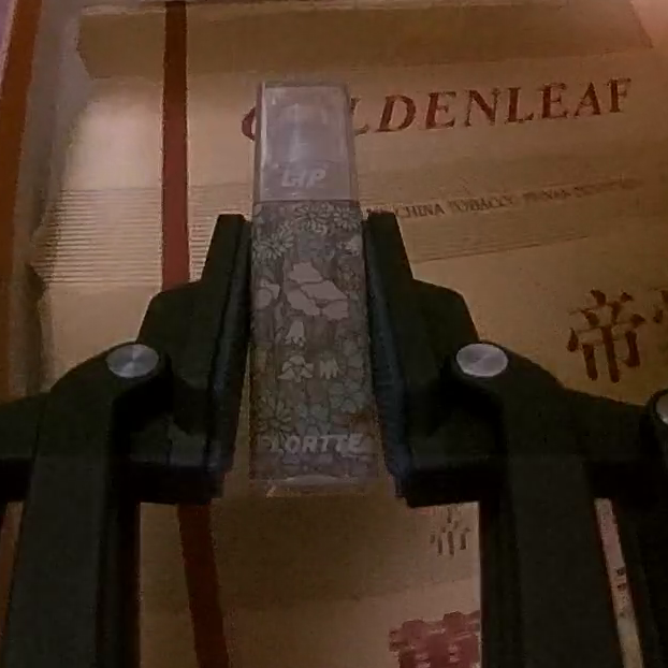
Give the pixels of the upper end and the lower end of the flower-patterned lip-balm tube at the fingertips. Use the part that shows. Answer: (304,82) and (314,491)
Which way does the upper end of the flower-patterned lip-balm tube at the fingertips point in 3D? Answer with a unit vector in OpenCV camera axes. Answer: x=-0.04, y=-0.98, z=0.19
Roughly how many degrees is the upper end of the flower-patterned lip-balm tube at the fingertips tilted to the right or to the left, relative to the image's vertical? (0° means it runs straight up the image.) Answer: 1 degree to the left
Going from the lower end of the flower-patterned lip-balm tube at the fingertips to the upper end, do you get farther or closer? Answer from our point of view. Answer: farther
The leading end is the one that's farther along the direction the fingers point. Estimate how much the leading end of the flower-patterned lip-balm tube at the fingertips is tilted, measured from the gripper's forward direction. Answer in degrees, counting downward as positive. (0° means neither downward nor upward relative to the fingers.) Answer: -40
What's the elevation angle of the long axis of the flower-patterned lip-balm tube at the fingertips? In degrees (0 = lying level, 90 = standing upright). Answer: 1 degree
